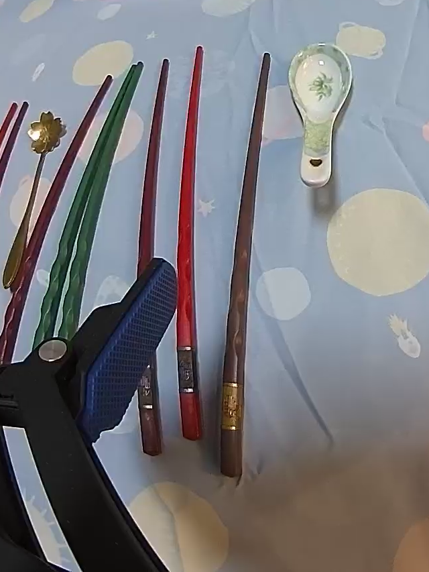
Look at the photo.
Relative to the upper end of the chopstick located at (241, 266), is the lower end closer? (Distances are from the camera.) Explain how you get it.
Ends: lower (230, 477); upper (267, 53)
Axis, upper to lower (right, down, forward): x=-0.12, y=0.94, z=-0.33
Result: yep

